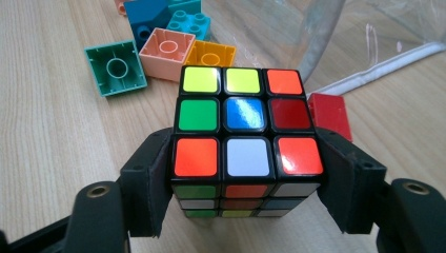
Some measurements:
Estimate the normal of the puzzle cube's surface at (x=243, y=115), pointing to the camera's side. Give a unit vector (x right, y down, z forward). [0.05, -0.53, -0.85]
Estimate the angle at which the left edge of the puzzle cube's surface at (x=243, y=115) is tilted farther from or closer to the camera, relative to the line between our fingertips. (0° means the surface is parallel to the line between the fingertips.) 2 degrees closer
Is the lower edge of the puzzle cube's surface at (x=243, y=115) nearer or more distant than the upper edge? nearer
